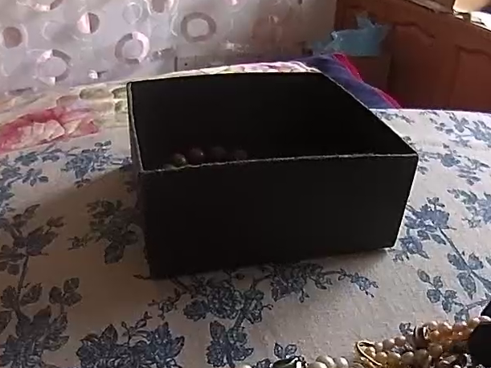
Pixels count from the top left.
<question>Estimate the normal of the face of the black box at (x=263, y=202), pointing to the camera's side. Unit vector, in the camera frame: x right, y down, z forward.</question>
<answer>(0.24, 0.49, -0.83)</answer>
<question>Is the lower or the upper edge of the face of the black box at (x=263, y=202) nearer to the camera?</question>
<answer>The upper edge.</answer>
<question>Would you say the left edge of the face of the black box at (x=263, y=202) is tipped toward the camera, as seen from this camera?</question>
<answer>Yes.</answer>
